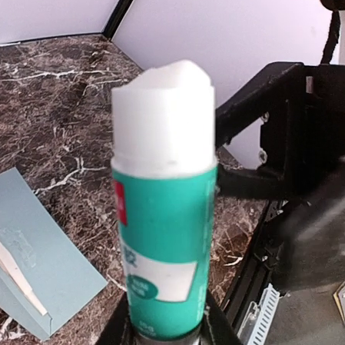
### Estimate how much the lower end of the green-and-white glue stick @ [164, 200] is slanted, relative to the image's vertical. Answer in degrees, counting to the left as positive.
-1

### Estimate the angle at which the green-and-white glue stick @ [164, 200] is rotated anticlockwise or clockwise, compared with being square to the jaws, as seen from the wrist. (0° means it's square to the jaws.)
0 deg

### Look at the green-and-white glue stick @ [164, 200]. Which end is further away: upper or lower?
The lower end

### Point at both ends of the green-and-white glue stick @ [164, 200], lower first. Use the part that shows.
[165, 340] and [162, 60]

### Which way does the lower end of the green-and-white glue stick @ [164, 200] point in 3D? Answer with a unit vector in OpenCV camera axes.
x=0.00, y=0.95, z=0.32

